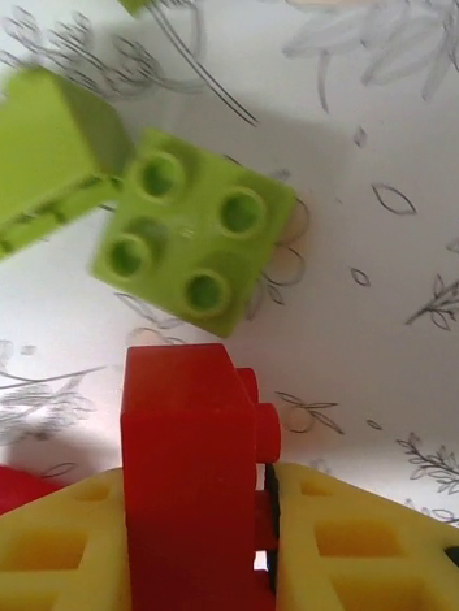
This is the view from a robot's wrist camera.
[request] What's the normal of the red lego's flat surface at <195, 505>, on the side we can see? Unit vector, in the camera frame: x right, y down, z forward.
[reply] (0.12, 0.25, -0.96)
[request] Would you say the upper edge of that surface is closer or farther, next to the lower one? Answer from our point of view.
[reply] Closer.
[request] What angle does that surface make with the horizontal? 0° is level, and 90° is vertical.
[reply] 15 deg.
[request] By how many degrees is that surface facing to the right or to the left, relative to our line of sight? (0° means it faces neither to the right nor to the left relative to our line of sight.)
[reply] Right by 4 deg.
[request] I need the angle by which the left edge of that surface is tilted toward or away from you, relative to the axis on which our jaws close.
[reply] Toward by 3 deg.
